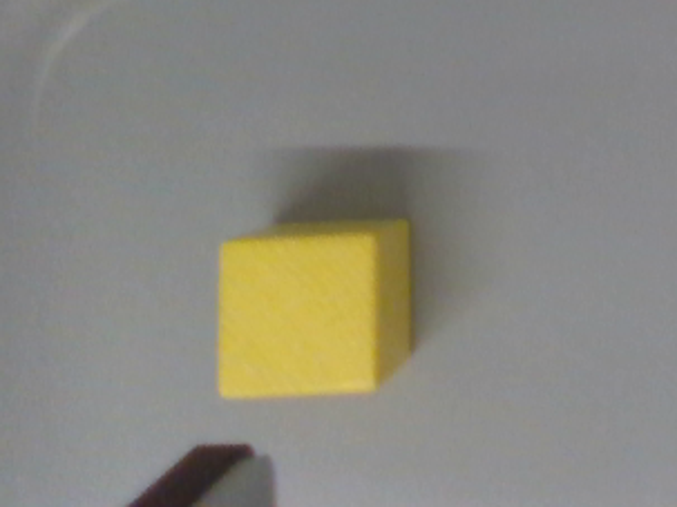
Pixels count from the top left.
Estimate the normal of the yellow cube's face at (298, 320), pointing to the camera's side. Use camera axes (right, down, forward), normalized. (-0.22, 0.05, -0.97)
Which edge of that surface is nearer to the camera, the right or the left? right
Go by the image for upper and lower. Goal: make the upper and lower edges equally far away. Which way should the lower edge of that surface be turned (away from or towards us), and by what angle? turn it 6° towards us
